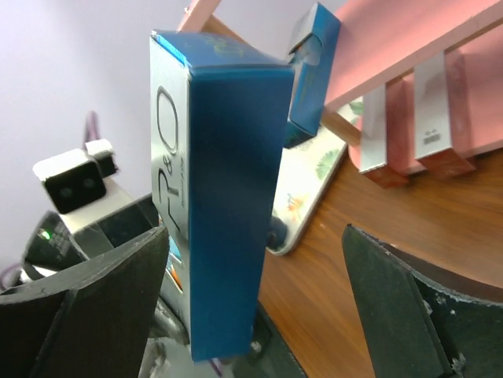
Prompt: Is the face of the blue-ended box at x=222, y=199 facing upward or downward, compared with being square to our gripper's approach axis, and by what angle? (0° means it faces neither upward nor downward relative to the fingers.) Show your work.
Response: Normal (right, down, forward): [0.36, 0.55, -0.75]
Fingers: [0.01, -0.76, 0.65]
Result: 13 deg up

